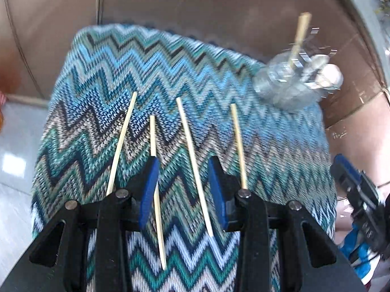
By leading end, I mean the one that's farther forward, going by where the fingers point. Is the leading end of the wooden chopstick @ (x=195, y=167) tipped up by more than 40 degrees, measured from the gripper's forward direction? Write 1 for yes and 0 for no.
1

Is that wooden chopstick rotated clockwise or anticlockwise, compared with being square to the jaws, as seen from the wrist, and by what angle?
anticlockwise by 15 degrees

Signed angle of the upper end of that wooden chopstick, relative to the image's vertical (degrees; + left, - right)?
13

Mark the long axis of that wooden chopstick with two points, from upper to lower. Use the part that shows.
(x=179, y=97) and (x=211, y=237)

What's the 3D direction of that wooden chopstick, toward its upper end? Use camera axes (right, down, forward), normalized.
[-0.22, -0.96, 0.19]

